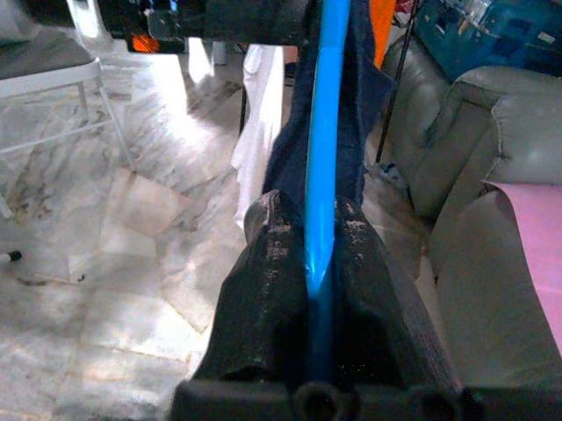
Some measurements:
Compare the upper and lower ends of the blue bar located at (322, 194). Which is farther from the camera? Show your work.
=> Ends: upper (328, 0); lower (315, 380)
Axis, lower to upper (right, down, forward): [0.08, -0.93, 0.37]
Result: upper
